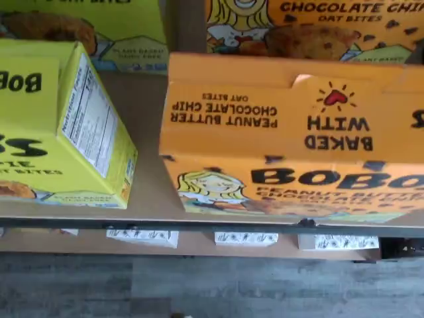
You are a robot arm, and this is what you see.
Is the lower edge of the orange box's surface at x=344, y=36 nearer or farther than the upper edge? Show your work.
Normal (right, down, forward): x=0.01, y=0.95, z=-0.32
Result: farther
